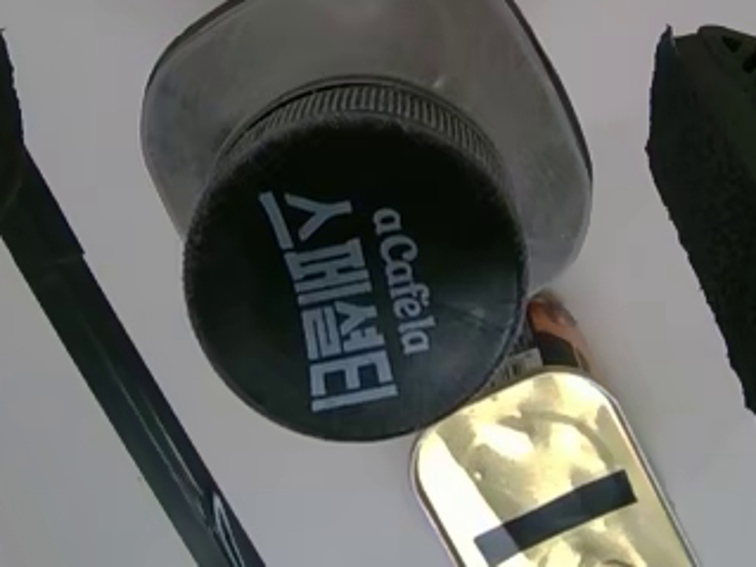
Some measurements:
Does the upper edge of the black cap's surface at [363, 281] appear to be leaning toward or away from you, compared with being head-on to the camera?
Toward.
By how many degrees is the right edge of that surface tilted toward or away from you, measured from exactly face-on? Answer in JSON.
{"direction": "toward", "degrees": 3}
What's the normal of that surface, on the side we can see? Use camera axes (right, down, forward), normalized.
(-0.03, 0.39, -0.92)
